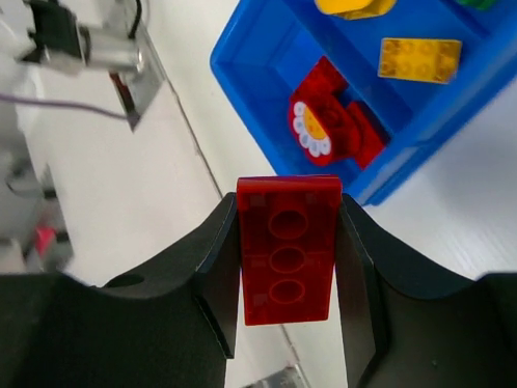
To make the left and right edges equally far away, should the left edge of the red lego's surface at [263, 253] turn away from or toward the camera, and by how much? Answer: Turn it 4° away from the camera
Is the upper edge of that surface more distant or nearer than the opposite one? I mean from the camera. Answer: Nearer
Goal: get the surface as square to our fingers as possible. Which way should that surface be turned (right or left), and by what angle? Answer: Turn it 7° left
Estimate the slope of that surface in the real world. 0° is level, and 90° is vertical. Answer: 52°
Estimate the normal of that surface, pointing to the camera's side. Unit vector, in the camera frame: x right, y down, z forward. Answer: (0.03, 0.54, -0.84)
